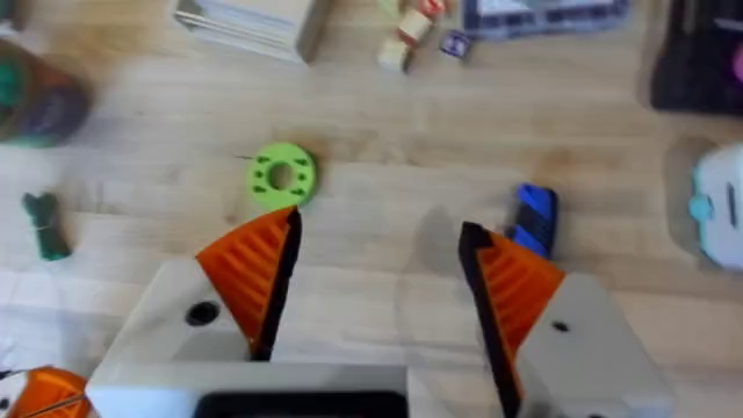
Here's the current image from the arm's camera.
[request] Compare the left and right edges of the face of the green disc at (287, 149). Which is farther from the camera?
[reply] The left edge.
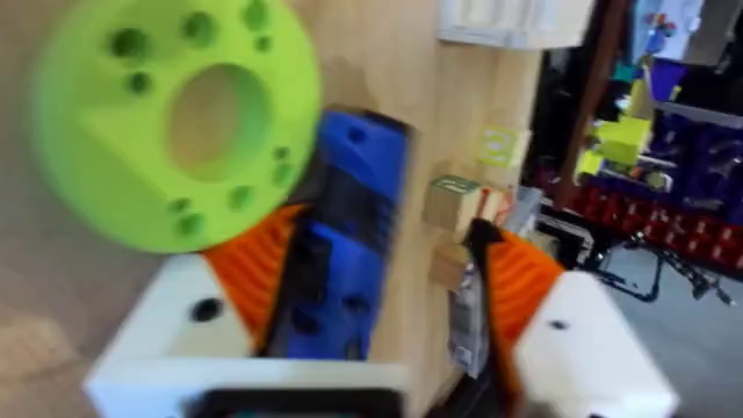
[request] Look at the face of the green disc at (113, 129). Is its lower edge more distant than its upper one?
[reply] Yes.
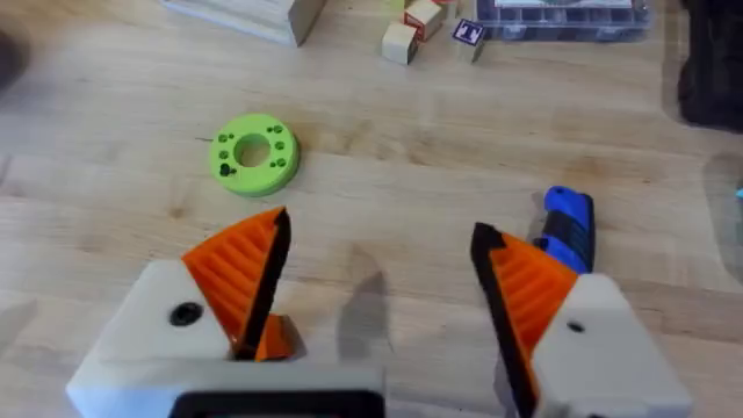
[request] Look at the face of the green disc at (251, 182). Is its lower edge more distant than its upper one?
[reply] No.
